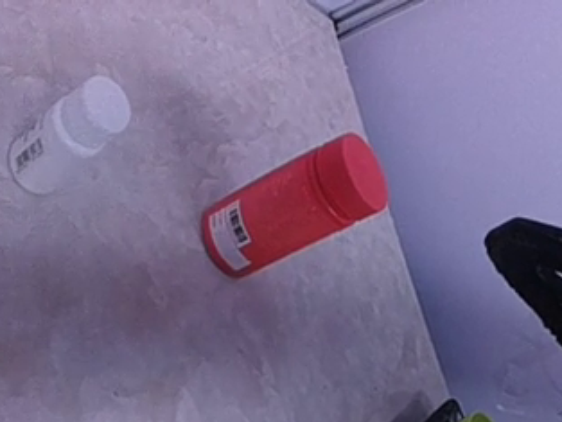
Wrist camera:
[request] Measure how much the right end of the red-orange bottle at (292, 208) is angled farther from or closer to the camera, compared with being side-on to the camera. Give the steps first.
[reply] Ends: right (379, 164); left (207, 256)
Axis, left to right (right, down, forward): [0.79, -0.42, -0.44]
Result: closer by 26°
